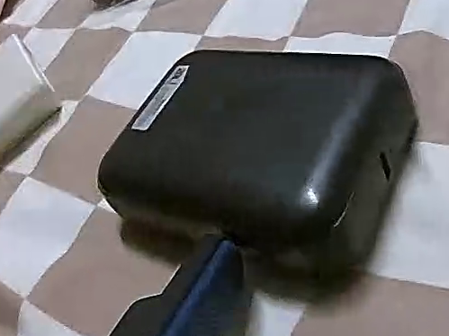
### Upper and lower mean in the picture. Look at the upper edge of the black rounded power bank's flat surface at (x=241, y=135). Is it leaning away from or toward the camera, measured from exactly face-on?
Away.

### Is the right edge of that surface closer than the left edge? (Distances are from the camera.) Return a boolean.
True

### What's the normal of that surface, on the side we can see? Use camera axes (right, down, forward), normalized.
[-0.43, -0.57, -0.70]

